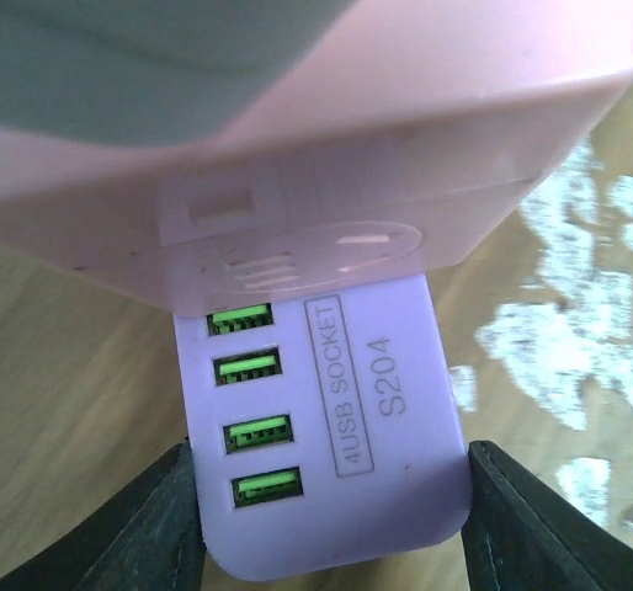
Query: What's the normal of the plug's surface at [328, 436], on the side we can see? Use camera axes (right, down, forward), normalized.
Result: [-0.07, -0.16, -0.98]
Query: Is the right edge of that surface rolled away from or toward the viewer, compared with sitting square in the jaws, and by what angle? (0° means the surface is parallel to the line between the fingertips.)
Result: 1° toward the viewer
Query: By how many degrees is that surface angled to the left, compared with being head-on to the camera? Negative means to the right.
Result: 2
